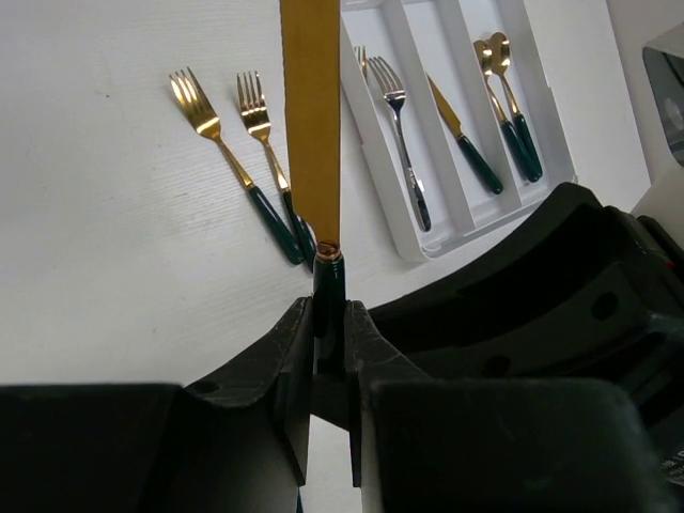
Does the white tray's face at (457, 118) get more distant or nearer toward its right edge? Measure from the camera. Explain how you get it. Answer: Normal (right, down, forward): (0.44, -0.05, -0.90)
Result: more distant
